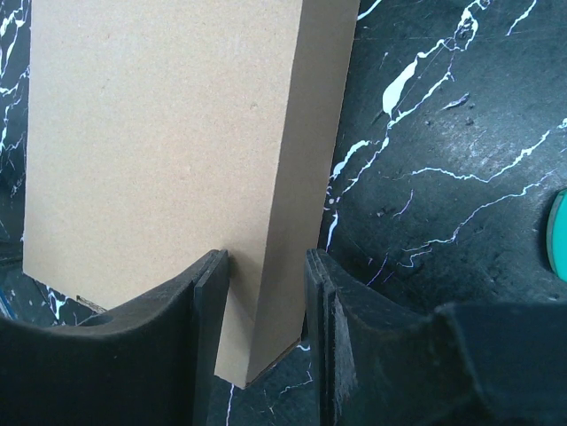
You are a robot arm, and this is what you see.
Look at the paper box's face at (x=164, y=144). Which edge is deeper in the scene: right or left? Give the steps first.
Normal (right, down, forward): [-0.48, 0.06, -0.88]
Result: The left edge
